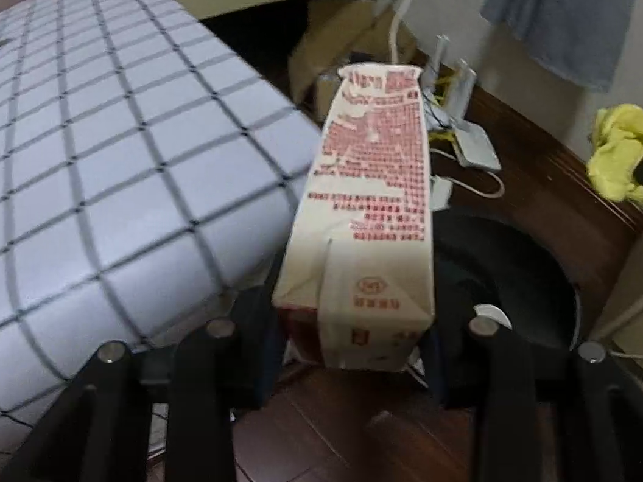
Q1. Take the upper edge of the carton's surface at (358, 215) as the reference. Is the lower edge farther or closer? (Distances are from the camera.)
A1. closer

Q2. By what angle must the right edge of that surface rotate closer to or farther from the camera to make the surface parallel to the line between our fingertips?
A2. turn it 4° farther from the camera

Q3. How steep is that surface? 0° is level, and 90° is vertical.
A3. 8°

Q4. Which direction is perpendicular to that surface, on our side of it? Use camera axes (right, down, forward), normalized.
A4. x=-0.11, y=-0.55, z=-0.83

